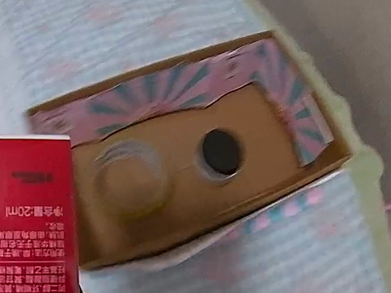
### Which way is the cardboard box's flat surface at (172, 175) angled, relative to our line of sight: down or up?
Up

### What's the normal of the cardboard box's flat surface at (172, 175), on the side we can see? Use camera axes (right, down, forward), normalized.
(0.16, -0.42, -0.89)

